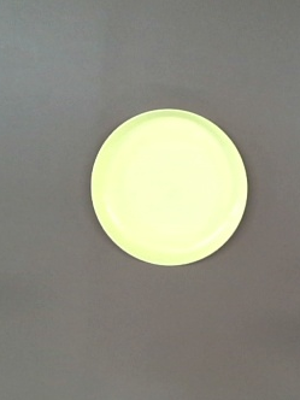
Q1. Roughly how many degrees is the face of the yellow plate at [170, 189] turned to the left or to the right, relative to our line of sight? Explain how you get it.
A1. Normal (right, down, forward): [-0.12, 0.13, -0.98]
Result: 4 degrees left.

